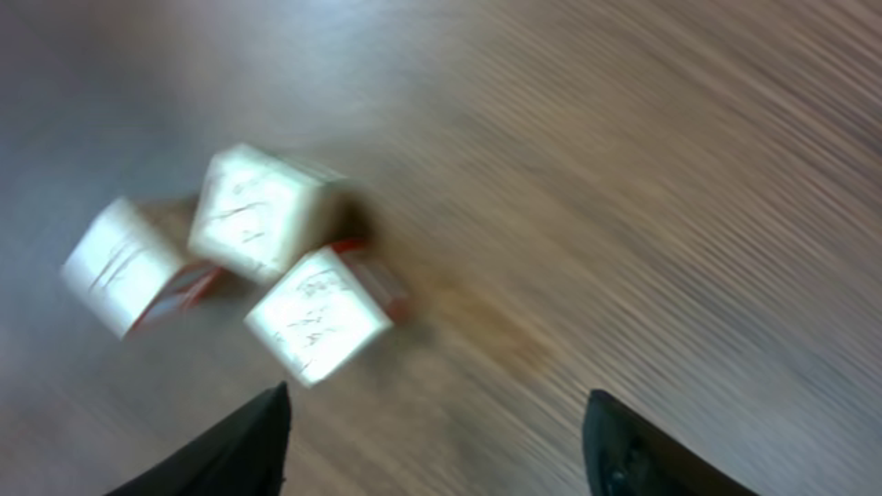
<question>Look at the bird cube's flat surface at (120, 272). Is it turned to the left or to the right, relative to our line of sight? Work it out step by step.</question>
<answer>Normal (right, down, forward): [-0.13, 0.14, -0.98]
Result: Left</answer>
